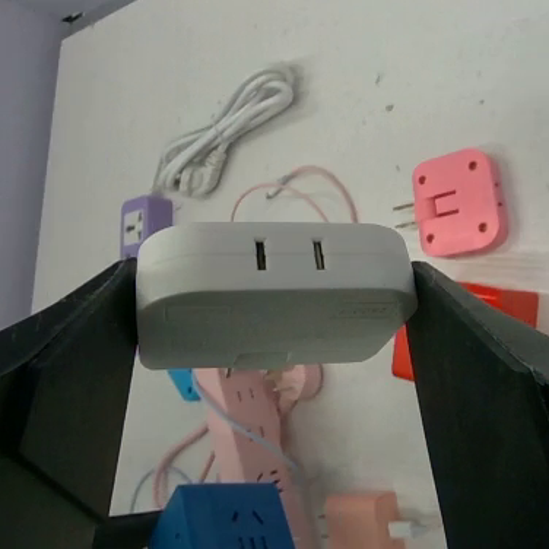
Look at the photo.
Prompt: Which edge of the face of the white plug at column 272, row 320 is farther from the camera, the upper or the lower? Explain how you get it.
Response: Normal (right, down, forward): (0.09, 0.88, -0.46)
Result: lower

